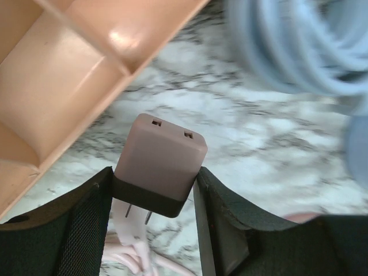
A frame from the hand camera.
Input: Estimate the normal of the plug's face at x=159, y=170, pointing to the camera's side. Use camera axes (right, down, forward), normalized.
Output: x=0.04, y=0.28, z=-0.96
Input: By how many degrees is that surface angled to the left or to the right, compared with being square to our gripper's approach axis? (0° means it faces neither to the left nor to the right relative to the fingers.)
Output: 3° to the left
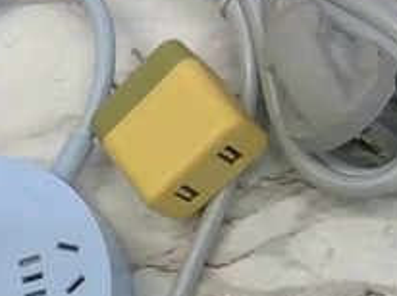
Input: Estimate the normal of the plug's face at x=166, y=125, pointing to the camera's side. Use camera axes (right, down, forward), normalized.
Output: x=-0.45, y=-0.30, z=-0.84
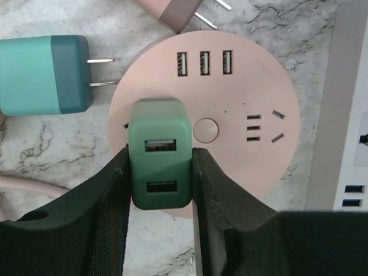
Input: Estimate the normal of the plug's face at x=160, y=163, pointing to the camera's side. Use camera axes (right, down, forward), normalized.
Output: x=0.11, y=0.23, z=-0.97
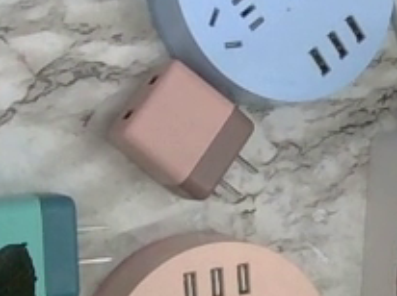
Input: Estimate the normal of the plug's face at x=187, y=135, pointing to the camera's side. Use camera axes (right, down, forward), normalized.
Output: x=0.37, y=0.01, z=-0.93
